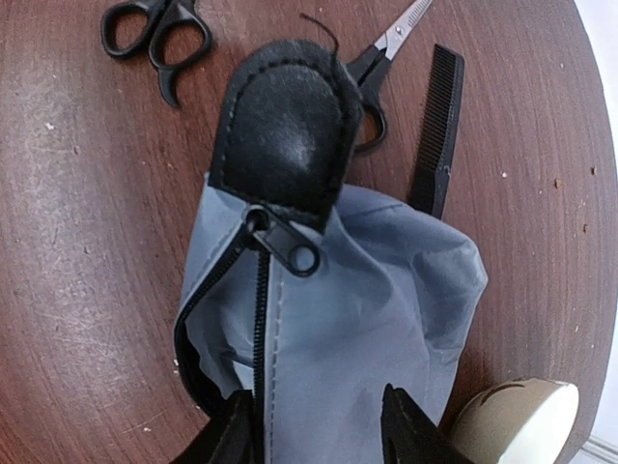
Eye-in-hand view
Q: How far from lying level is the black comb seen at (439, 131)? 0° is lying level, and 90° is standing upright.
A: 1 degree
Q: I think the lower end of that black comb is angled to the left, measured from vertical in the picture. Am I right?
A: Yes
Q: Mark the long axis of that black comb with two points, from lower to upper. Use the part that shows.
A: (424, 215) and (450, 46)
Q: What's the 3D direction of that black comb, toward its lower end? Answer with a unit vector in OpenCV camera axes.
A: x=-0.25, y=0.97, z=-0.04
